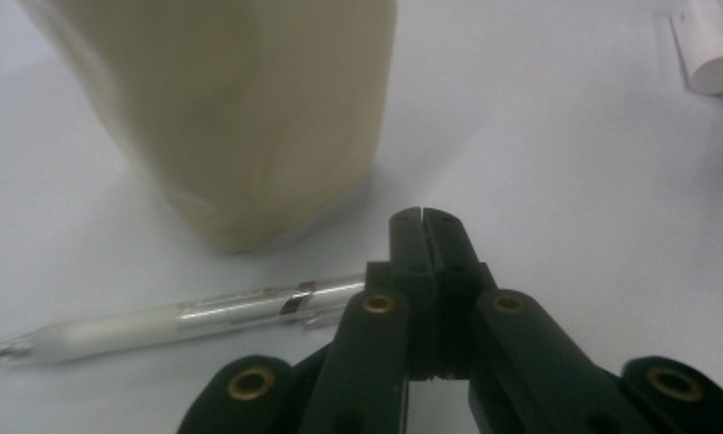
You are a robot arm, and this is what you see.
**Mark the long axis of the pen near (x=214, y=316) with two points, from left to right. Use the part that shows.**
(x=0, y=352) and (x=364, y=291)

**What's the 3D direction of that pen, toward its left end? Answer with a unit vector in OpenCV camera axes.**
(-0.98, 0.12, -0.17)

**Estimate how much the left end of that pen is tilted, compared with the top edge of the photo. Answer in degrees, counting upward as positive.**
-10

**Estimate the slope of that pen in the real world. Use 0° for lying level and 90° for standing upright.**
0 degrees.

